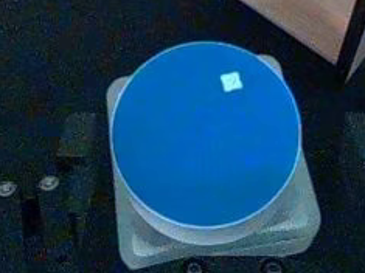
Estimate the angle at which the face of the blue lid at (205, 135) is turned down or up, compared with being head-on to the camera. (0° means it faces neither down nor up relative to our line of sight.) Up by 20°
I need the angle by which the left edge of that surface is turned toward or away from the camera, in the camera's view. Away by 5°
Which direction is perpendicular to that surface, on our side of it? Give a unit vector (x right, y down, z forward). [-0.11, -0.34, -0.93]
